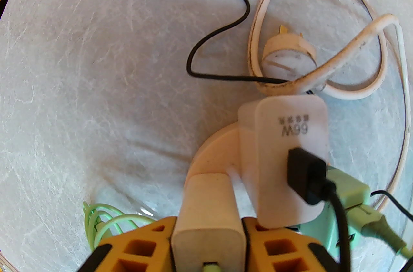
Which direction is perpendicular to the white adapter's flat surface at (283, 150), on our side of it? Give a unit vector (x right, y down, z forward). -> [0.00, 0.12, -0.99]
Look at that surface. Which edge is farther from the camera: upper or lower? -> the lower edge
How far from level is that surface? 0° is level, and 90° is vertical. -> 1 deg
